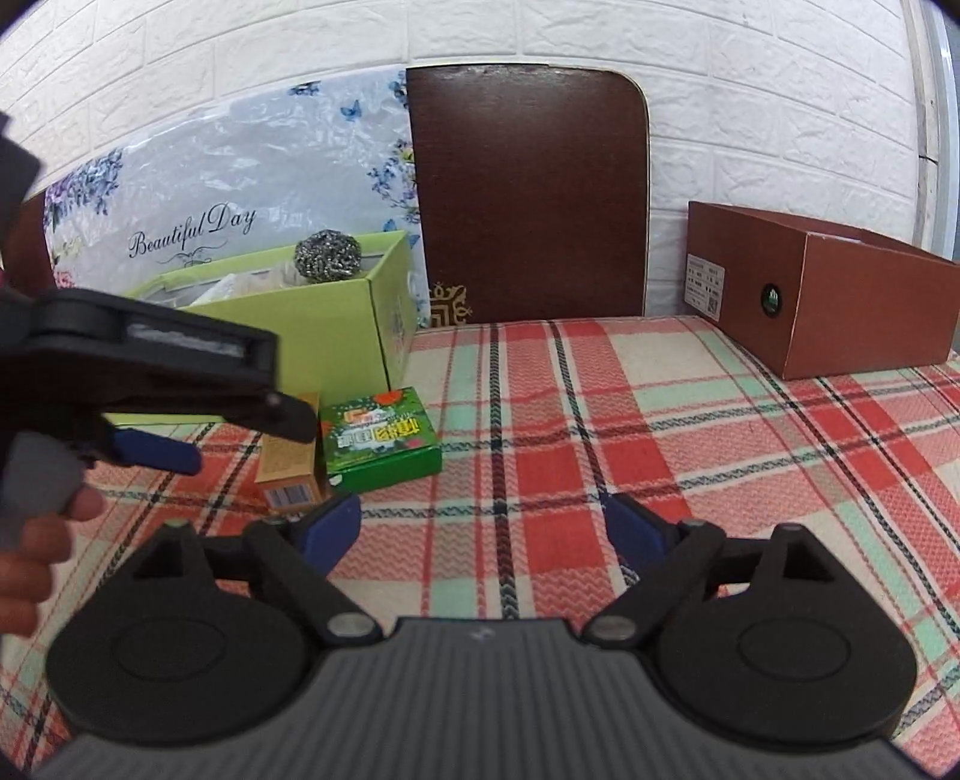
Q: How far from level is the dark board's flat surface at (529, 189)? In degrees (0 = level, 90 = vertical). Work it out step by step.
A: Normal (right, down, forward): (0.03, 0.45, -0.89)
Up: (-0.07, -0.84, -0.53)
Result: 85 degrees
